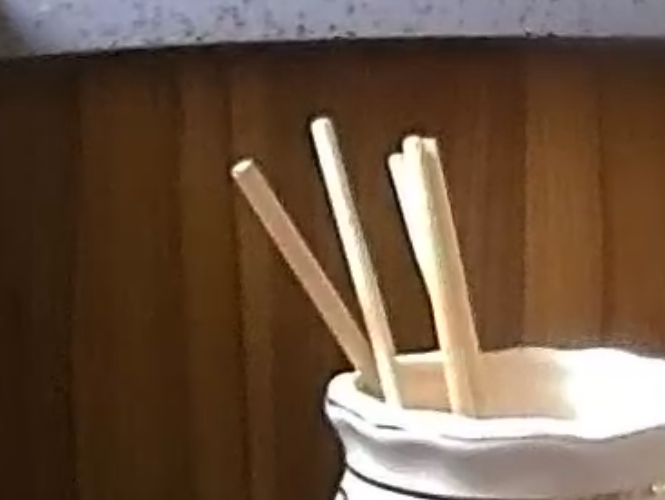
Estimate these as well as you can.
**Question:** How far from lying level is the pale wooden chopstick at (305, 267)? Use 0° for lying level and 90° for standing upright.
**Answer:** 58°

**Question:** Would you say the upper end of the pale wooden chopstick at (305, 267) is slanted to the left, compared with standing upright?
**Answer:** Yes

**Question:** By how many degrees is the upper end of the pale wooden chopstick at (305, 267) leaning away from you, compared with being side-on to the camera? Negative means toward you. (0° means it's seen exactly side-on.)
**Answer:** -5

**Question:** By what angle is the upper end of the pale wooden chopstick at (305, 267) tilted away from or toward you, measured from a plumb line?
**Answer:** Toward by 1°

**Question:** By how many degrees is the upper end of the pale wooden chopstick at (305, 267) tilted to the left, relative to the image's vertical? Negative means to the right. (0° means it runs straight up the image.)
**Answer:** 32

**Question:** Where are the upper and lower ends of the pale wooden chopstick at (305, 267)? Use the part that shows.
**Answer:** (239, 162) and (371, 373)

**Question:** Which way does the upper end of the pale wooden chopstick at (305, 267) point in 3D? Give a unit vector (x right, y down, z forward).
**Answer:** [-0.53, -0.85, -0.09]

